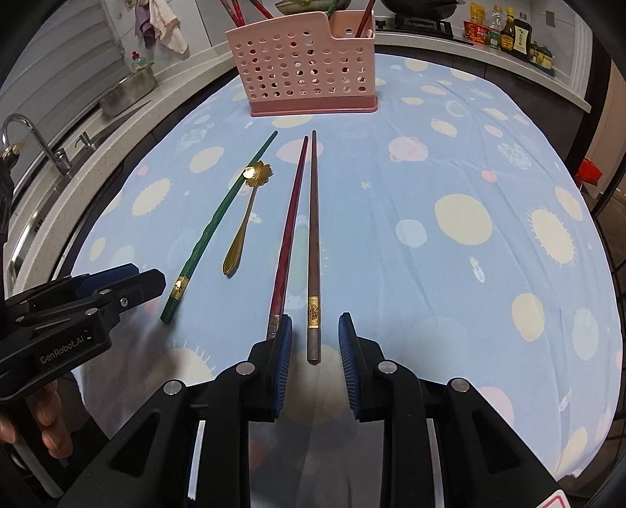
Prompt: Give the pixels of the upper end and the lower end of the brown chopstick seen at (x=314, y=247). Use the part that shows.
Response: (x=314, y=130) and (x=313, y=365)

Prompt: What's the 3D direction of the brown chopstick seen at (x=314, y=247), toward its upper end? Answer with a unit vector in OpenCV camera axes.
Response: x=0.00, y=-0.84, z=0.54

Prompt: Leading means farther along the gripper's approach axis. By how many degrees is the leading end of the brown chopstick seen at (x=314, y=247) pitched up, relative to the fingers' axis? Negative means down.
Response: 44

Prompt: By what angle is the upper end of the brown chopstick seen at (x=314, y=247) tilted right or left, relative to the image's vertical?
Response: 0°.

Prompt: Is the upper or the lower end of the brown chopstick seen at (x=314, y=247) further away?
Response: Upper.

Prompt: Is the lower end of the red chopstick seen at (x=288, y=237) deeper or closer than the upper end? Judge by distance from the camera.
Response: Closer.

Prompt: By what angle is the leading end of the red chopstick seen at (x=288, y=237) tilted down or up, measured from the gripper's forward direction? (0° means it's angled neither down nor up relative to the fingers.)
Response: Up by 45°.

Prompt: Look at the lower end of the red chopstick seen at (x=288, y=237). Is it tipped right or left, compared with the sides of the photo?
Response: Left.

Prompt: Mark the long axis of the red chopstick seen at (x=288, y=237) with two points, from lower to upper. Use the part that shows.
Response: (x=273, y=340) and (x=306, y=136)

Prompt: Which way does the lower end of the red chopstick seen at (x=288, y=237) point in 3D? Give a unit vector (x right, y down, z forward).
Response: x=-0.07, y=0.84, z=-0.53

